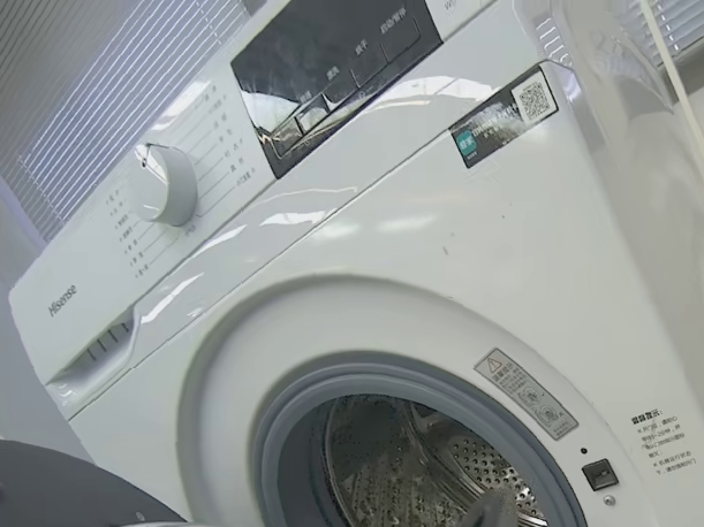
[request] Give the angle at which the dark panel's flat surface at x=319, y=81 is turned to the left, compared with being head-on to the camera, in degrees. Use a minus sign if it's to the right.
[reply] 44
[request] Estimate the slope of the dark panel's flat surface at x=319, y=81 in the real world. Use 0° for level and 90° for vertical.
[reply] 81 degrees.
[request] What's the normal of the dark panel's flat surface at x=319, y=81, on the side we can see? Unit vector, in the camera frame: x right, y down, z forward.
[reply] x=-0.66, y=0.08, z=-0.74
